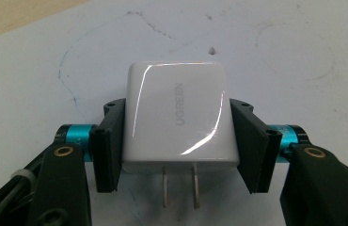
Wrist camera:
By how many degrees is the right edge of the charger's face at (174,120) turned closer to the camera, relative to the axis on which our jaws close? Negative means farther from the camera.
1
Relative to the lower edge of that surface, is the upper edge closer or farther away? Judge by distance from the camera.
farther away
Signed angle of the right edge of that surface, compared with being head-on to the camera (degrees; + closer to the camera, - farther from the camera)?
-4
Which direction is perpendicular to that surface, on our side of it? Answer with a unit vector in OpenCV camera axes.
(0.06, -0.39, -0.92)
